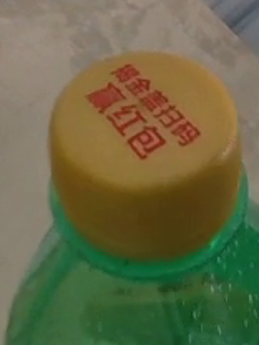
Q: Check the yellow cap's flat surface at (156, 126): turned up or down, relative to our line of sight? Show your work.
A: Normal (right, down, forward): (-0.14, -0.56, -0.81)
Result: up
